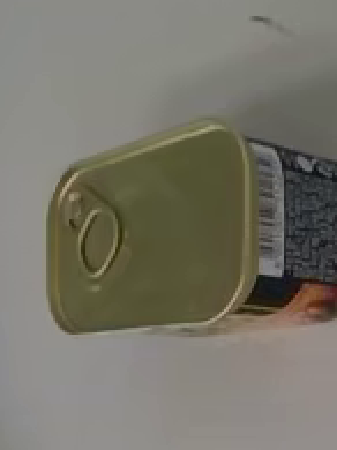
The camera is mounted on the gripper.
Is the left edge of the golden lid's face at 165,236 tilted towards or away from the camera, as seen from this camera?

away from the camera

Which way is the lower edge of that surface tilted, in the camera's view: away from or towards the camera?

towards the camera

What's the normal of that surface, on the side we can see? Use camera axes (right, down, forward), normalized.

x=-0.81, y=-0.14, z=-0.58

